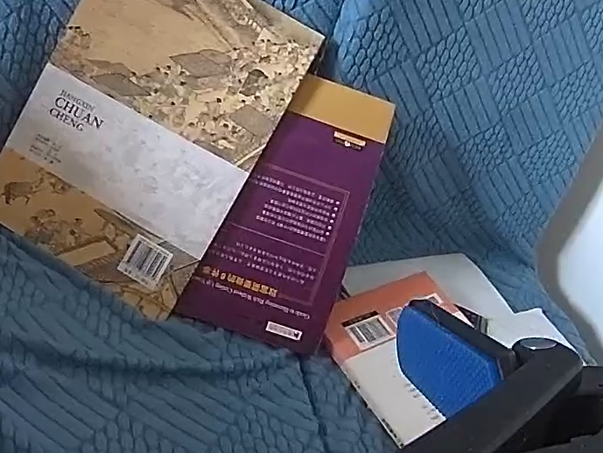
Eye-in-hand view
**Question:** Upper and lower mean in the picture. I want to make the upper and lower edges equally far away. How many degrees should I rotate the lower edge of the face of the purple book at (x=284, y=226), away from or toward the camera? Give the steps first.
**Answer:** Normal (right, down, forward): [0.27, 0.05, -0.96]
Result: Turn it 3° toward the camera

